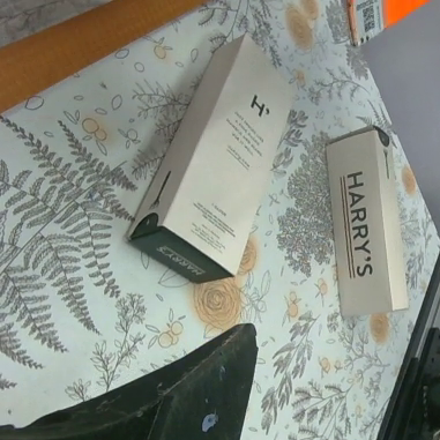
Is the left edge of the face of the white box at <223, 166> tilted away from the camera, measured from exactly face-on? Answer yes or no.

No

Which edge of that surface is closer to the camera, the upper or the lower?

Lower

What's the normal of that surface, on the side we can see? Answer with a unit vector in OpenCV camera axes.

[0.66, -0.21, -0.72]

